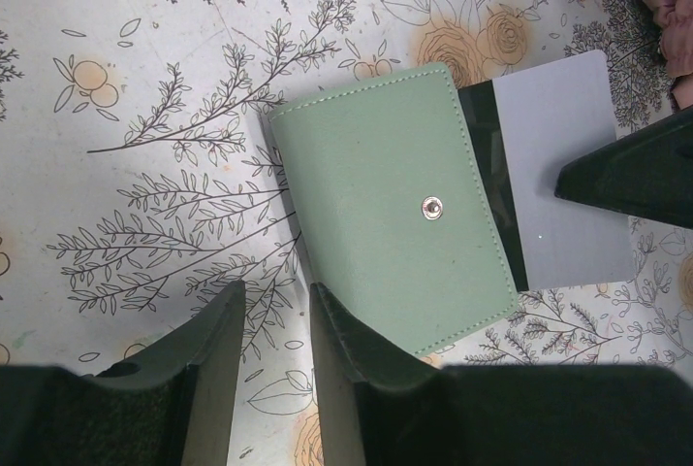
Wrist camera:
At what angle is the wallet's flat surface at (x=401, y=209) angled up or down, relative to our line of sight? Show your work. Normal (right, down, forward): [0.39, -0.02, -0.92]
Result: 5° up
